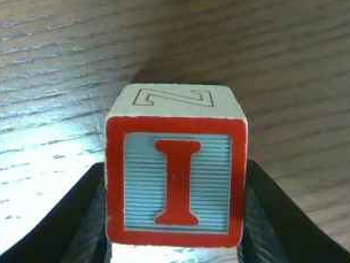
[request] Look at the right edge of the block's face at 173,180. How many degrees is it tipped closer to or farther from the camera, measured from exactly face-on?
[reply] closer by 1 degree
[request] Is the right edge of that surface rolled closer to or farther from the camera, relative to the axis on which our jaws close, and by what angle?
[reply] closer by 1 degree
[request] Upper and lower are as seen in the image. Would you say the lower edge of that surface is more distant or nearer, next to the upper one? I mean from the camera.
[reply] more distant
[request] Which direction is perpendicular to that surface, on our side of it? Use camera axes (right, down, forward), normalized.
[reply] x=-0.01, y=0.27, z=-0.96
